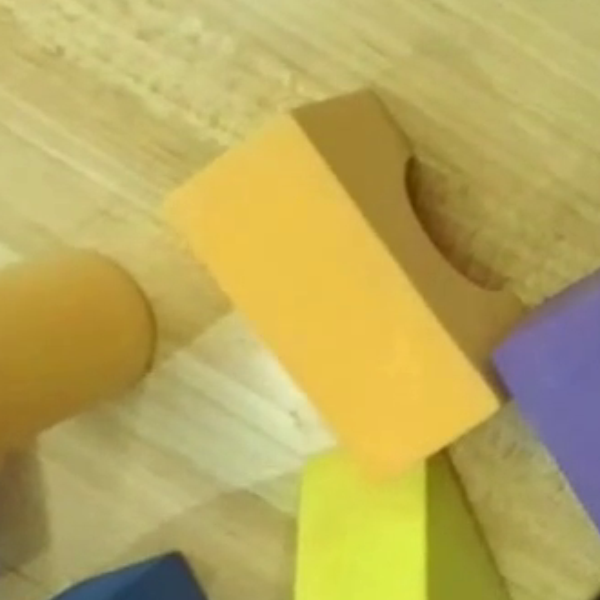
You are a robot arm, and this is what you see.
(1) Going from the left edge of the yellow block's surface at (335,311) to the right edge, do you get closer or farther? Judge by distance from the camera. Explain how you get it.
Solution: Normal (right, down, forward): x=-0.48, y=0.23, z=-0.85
Result: closer
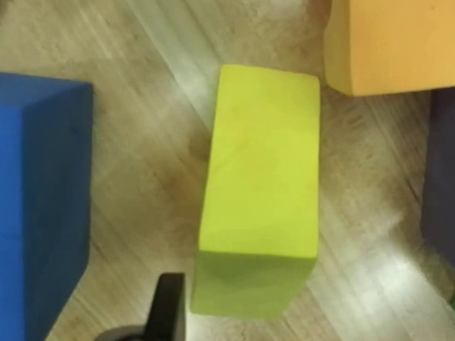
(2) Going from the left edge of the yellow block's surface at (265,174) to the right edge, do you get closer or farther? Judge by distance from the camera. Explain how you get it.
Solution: Normal (right, down, forward): x=0.08, y=-0.51, z=-0.86
Result: farther
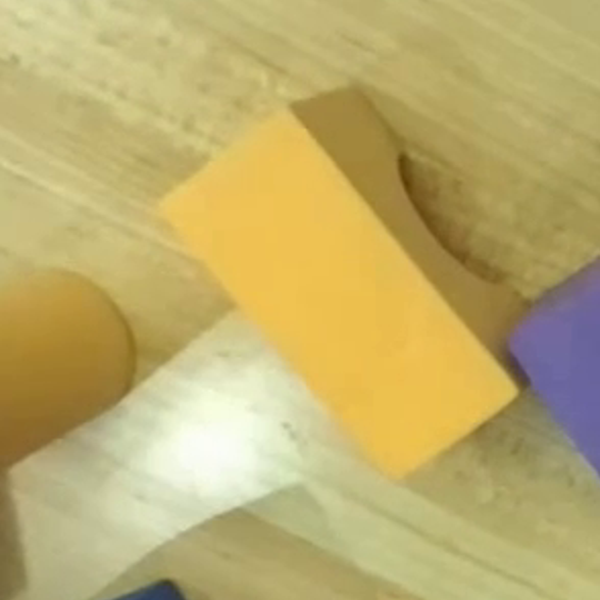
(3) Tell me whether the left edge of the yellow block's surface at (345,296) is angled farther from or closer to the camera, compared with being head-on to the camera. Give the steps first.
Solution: Normal (right, down, forward): x=-0.39, y=0.21, z=-0.90
Result: farther
